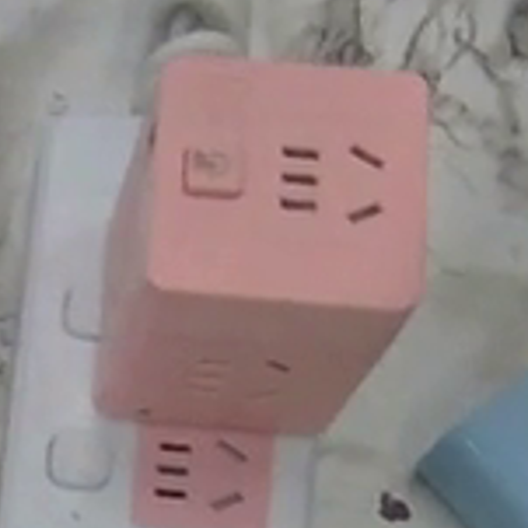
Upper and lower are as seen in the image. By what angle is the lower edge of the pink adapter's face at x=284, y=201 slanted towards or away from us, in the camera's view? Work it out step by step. Normal (right, down, forward): [0.27, -0.51, -0.81]
Result: towards us by 35°
